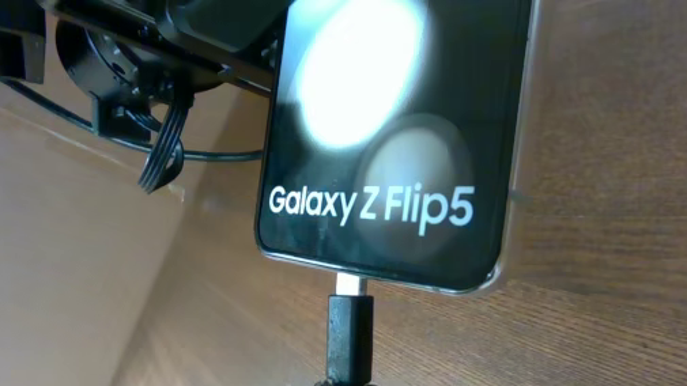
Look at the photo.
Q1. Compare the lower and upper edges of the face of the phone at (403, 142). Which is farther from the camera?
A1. upper

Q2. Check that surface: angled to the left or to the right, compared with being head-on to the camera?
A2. left

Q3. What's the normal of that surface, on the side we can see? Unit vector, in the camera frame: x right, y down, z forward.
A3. x=-0.66, y=-0.19, z=-0.73

